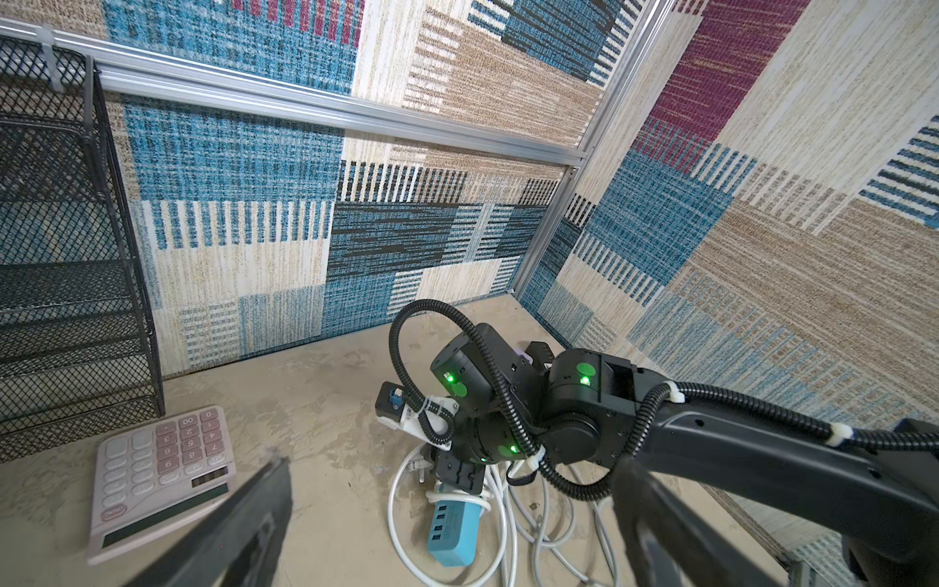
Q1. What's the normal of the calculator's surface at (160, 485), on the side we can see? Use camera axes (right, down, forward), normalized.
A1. (0.25, -0.86, -0.44)

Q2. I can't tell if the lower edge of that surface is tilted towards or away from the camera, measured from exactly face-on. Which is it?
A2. Towards the camera

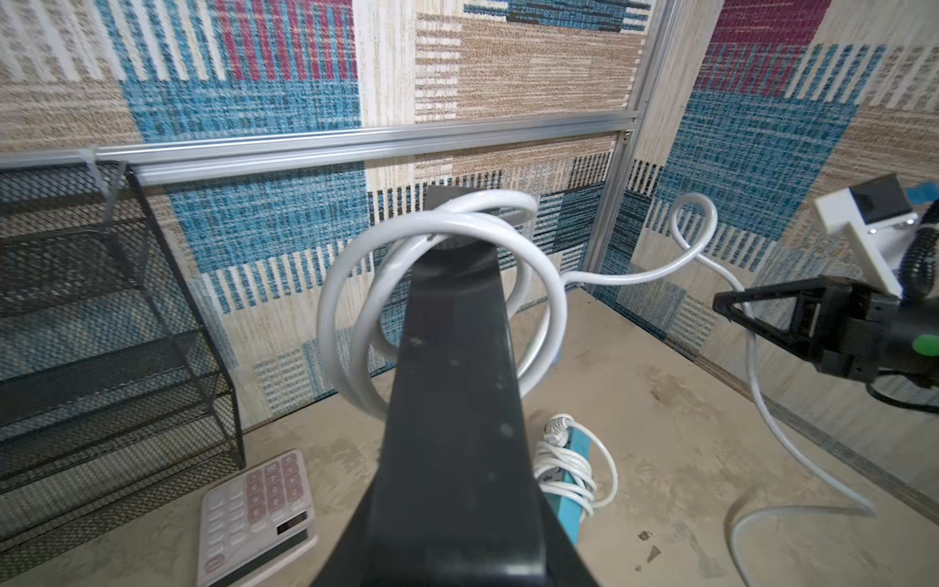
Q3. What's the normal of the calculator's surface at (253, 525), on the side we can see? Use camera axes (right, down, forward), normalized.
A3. (-0.01, -0.91, -0.42)

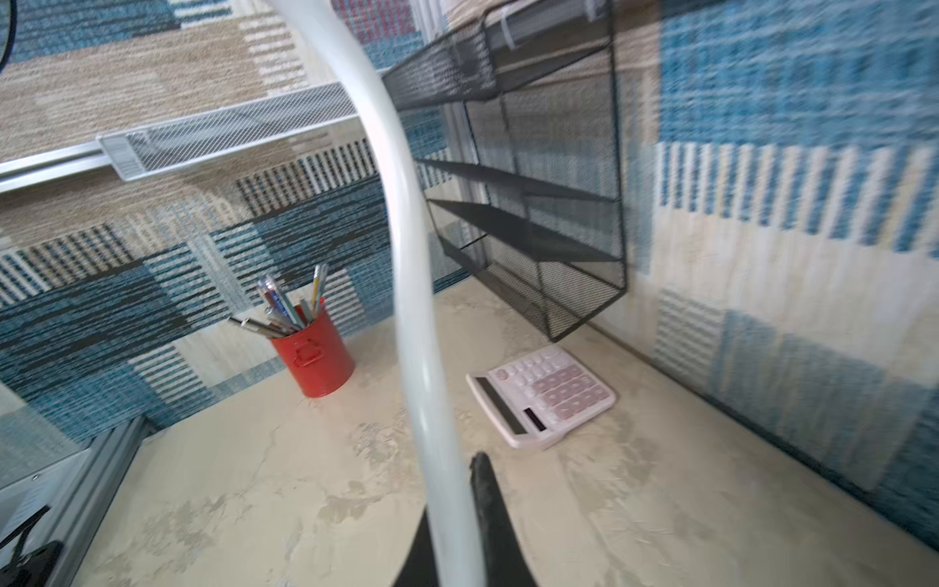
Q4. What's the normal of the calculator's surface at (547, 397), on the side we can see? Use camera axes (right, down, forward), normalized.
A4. (-0.12, -0.87, -0.48)

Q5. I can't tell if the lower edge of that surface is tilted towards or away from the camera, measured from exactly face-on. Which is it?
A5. Towards the camera

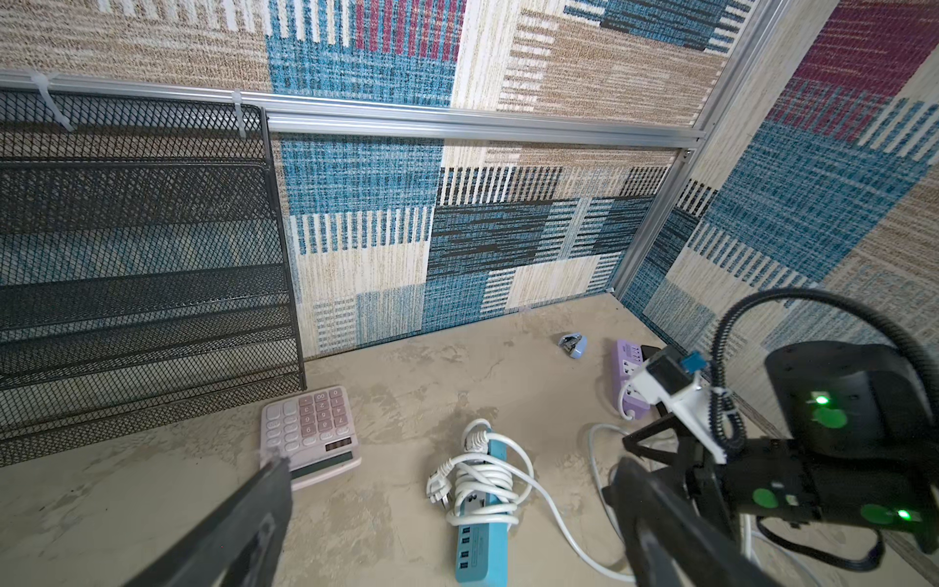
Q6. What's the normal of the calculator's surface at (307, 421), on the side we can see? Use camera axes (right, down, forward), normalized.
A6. (0.14, -0.86, -0.49)

